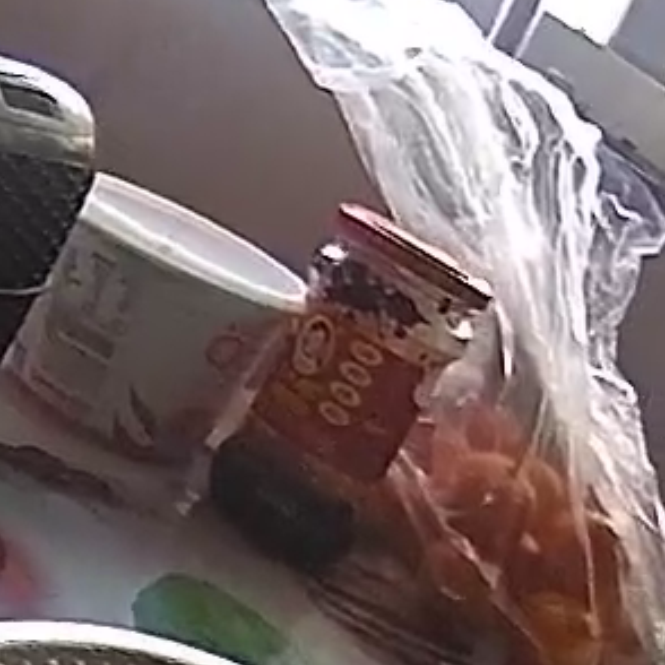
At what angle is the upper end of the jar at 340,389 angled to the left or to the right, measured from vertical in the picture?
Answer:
28° right
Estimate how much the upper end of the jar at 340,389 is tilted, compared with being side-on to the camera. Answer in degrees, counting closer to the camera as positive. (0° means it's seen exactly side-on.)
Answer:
13
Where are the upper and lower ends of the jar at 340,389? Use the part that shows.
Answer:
418,236 and 258,541
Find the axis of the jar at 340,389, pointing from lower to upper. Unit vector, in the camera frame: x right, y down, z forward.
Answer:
(0.47, -0.86, -0.19)
